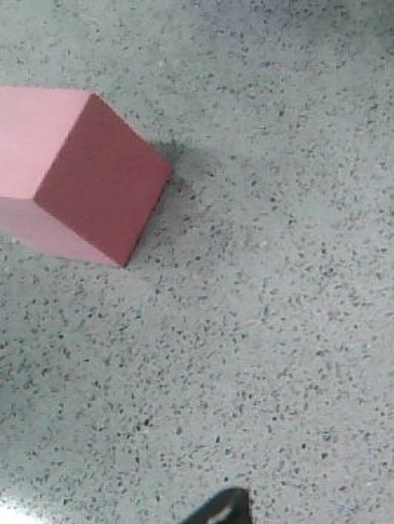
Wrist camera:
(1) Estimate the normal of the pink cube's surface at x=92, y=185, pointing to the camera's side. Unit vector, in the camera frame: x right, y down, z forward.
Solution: x=0.73, y=0.13, z=-0.67
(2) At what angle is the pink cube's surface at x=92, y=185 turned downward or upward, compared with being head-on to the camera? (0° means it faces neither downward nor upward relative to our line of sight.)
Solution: 6 degrees downward
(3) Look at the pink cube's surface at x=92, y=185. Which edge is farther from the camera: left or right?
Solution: the right edge
